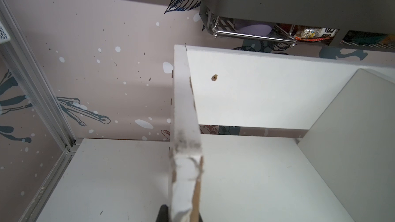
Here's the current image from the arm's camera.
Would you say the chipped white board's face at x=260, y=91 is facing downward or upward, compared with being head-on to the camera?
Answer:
Down
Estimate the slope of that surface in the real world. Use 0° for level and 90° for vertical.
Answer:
88 degrees
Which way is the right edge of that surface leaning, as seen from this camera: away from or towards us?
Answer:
Away
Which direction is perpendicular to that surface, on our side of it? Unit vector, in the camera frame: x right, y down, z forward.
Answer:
x=0.13, y=0.57, z=-0.81
